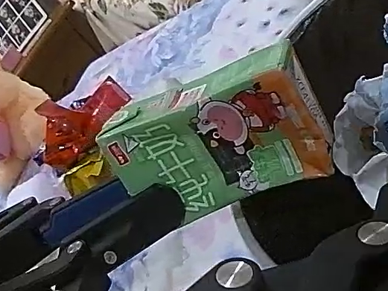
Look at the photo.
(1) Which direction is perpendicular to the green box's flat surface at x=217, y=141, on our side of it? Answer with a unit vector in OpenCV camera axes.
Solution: [-0.23, 0.51, -0.83]
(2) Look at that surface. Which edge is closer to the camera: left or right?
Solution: right
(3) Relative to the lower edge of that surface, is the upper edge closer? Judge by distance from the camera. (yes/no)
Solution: yes
